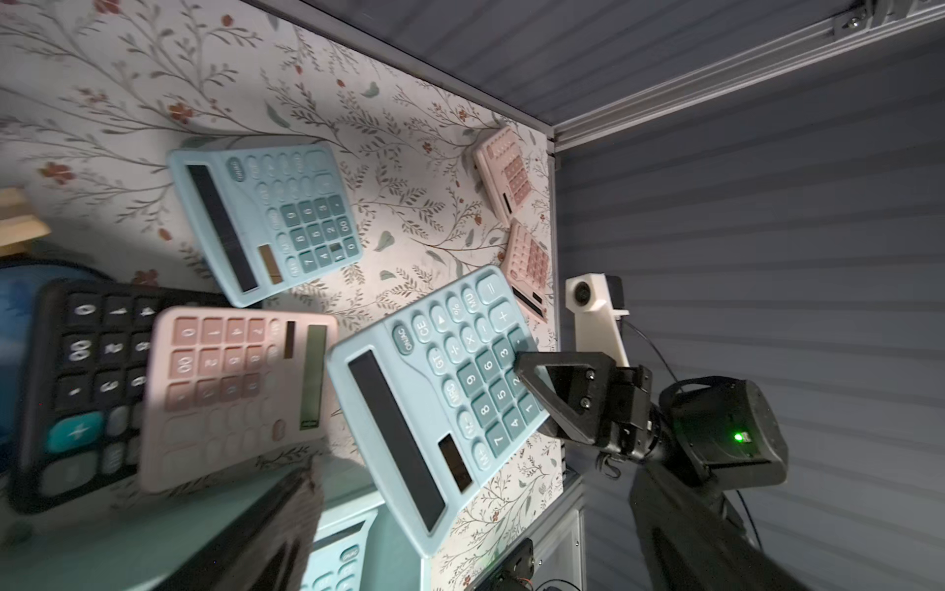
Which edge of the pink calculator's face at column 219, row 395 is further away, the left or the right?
The right edge
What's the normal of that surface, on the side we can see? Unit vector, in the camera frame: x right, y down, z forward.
[0.92, 0.05, -0.39]
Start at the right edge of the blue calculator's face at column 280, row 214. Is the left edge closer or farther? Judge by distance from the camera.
Closer
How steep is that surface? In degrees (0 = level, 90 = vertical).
8°
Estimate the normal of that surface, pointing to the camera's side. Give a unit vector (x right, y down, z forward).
[0.79, -0.03, -0.61]
